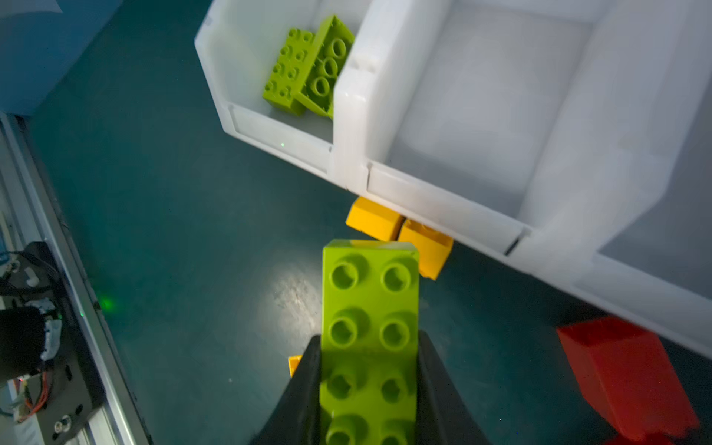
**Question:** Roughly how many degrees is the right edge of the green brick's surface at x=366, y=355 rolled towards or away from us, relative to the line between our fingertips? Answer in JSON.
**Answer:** {"direction": "towards", "degrees": 1}

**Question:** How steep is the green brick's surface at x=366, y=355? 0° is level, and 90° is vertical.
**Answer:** 16 degrees

